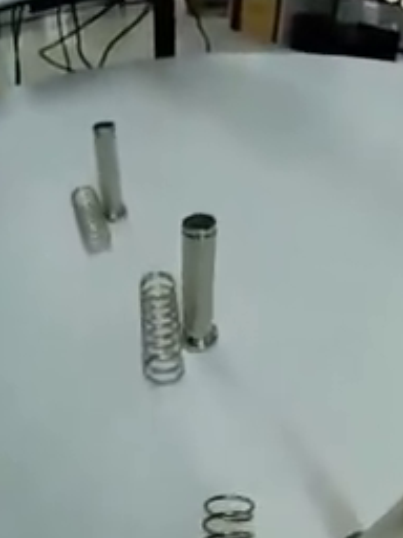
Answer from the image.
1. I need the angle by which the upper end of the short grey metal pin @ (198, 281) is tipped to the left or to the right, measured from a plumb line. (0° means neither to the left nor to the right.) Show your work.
Ends: upper (198, 213); lower (199, 349)
Axis, lower to upper (right, down, forward): (0.00, -0.78, -0.63)
Up: (0.02, -0.78, -0.62)
Result: to the left by 1 degree
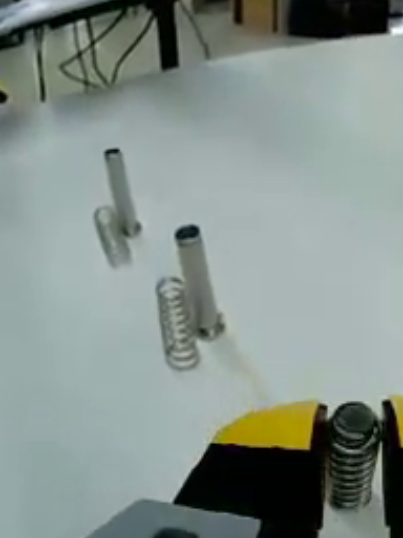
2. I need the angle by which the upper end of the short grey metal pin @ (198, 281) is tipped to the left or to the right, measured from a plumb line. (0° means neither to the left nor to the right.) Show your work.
Ends: upper (185, 225); lower (212, 337)
Axis, lower to upper (right, down, forward): (-0.17, -0.76, -0.62)
Up: (-0.15, -0.77, -0.62)
Result: to the left by 1 degree
